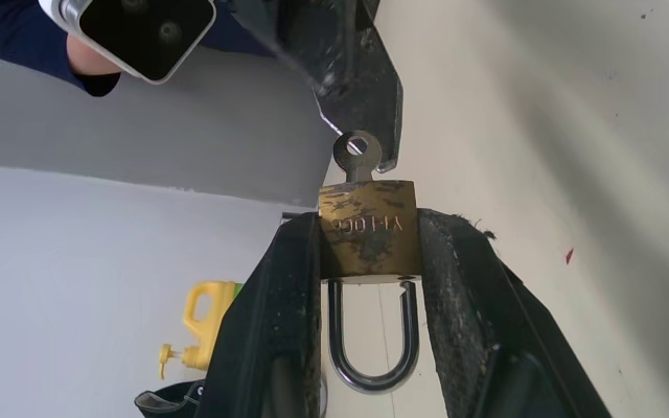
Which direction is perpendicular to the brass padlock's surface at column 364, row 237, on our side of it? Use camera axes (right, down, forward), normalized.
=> (-0.25, -0.30, -0.92)
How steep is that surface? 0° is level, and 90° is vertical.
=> 63°.
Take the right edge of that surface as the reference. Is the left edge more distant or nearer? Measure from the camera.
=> More distant.
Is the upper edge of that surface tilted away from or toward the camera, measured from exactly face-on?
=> Away.
